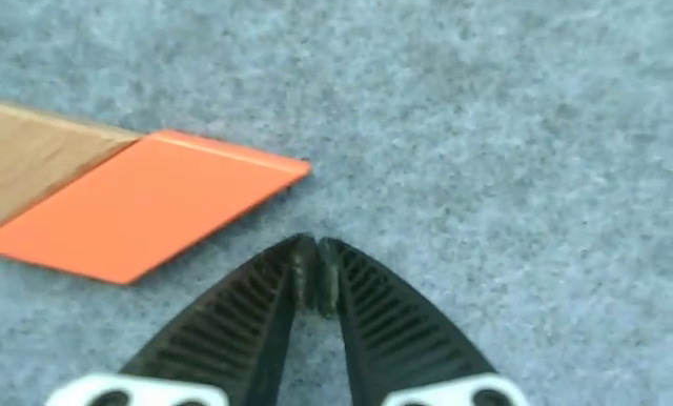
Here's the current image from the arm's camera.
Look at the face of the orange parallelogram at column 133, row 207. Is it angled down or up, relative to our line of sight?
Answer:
down
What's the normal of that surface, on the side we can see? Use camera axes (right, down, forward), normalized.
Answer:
x=0.02, y=0.28, z=-0.96
